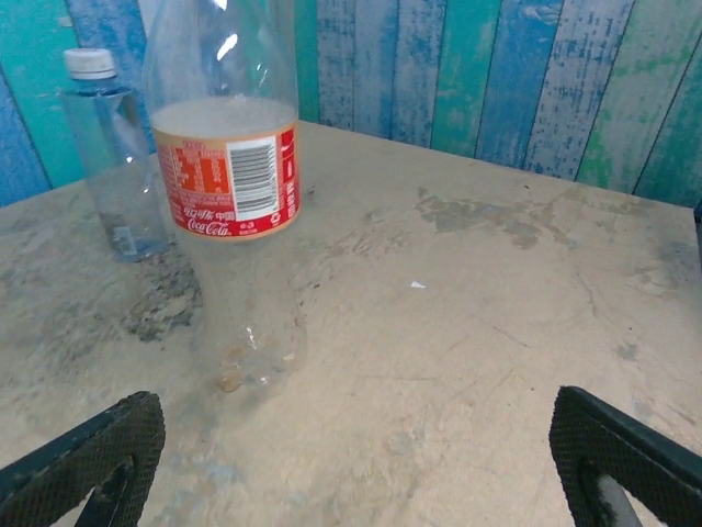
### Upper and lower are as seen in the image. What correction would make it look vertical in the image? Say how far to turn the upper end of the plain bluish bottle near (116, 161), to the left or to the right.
Turn it right by 16°

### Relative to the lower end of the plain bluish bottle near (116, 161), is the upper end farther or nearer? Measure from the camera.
Nearer

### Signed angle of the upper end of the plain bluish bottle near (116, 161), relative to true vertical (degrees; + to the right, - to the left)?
0

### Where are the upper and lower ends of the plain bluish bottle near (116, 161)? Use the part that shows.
(84, 49) and (144, 258)

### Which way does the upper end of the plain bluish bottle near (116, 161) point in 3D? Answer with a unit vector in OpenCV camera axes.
[0.01, -0.84, -0.54]

